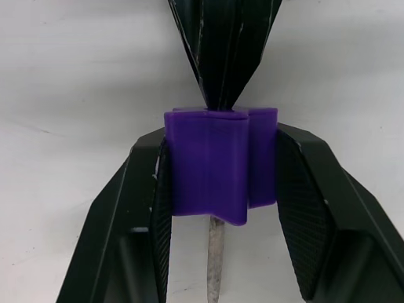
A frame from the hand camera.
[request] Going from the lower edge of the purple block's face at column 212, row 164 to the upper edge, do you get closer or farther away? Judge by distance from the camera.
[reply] Closer.
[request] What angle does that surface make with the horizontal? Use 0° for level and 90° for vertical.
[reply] 18 degrees.
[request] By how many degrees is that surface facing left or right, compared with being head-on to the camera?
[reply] Left by 7 degrees.
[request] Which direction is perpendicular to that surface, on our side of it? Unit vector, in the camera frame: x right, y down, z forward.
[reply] [-0.16, 0.23, -0.96]
